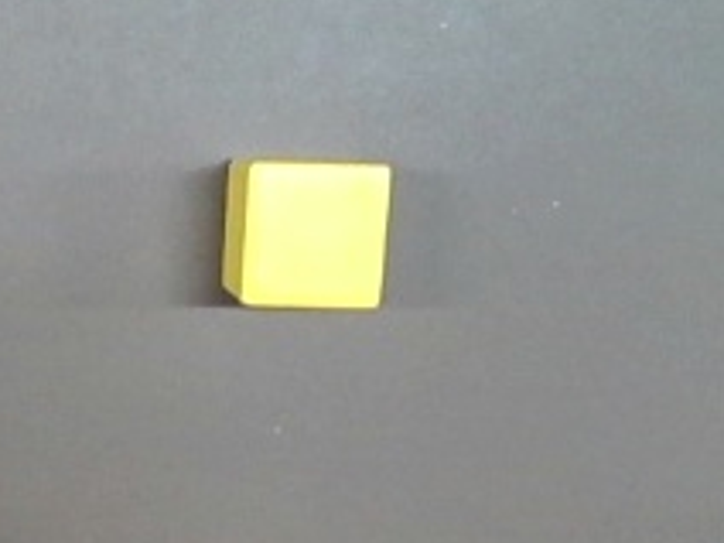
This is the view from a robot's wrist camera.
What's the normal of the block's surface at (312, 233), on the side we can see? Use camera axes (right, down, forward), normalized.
[0.22, 0.07, -0.97]
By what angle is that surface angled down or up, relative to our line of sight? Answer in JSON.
{"direction": "down", "degrees": 3}
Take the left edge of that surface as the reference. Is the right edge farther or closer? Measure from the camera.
Farther
